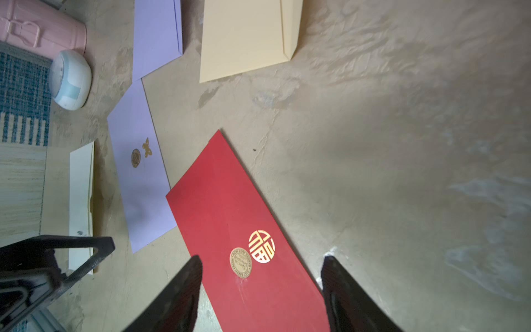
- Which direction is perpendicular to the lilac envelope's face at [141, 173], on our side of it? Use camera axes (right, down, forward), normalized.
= x=-0.47, y=-0.05, z=-0.88
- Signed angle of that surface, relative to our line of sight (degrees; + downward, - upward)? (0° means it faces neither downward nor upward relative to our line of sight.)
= -3
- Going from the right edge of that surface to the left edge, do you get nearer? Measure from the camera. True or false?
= false
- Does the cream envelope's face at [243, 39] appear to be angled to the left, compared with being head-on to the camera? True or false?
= true
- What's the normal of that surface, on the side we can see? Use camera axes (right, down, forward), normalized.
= x=-0.47, y=-0.04, z=-0.88
